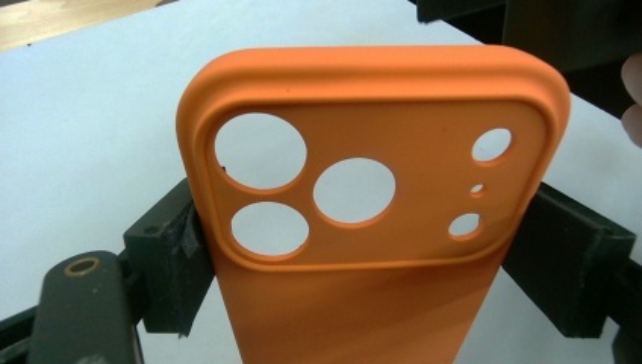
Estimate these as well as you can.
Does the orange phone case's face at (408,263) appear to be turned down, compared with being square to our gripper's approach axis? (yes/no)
yes

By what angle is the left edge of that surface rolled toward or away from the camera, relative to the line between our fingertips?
4° toward

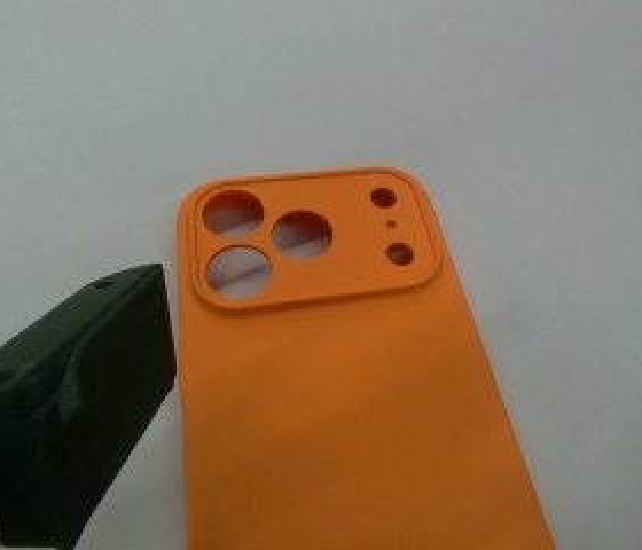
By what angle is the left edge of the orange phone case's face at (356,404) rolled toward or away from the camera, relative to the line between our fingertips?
6° toward

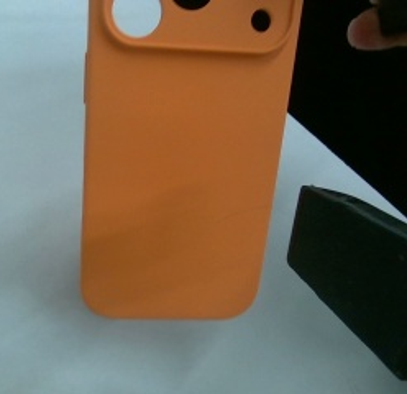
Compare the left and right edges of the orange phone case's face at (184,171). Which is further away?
right

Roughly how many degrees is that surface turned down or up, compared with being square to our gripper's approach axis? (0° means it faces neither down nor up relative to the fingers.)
4° up

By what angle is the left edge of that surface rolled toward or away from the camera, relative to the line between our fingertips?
2° toward

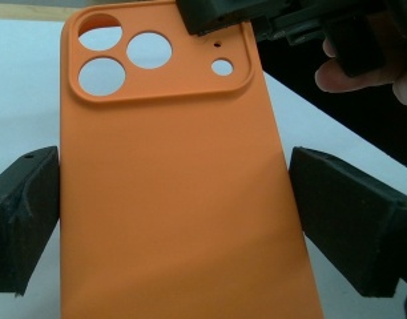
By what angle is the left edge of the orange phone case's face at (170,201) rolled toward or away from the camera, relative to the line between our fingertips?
0°

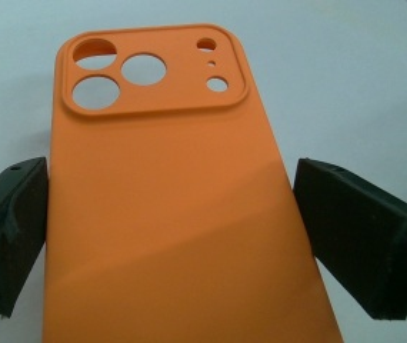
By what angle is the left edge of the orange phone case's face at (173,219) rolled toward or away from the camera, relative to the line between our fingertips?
0°

